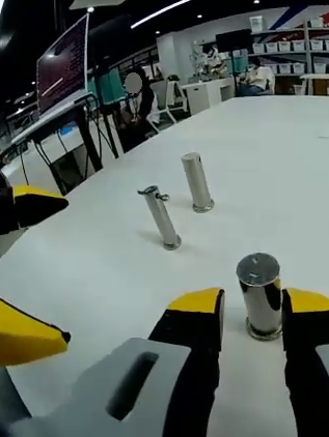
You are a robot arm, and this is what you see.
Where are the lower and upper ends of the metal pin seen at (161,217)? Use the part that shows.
(174,248) and (150,186)
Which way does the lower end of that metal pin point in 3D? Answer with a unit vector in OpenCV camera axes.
(0.31, 0.77, 0.55)
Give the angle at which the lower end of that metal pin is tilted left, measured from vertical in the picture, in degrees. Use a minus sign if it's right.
-22
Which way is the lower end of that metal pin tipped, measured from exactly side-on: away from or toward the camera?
Away from the camera.
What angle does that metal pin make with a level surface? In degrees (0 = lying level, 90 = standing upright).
90°.
